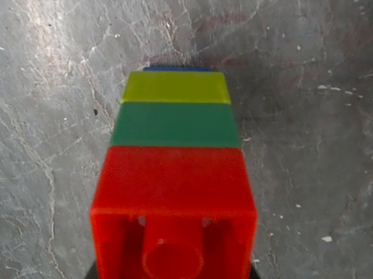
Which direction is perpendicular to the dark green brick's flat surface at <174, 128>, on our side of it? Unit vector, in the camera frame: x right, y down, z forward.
x=0.04, y=-0.82, z=-0.57
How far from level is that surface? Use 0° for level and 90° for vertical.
88°
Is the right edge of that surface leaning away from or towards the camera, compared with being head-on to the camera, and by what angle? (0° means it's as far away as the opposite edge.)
away by 3°
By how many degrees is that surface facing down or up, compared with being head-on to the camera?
up by 57°
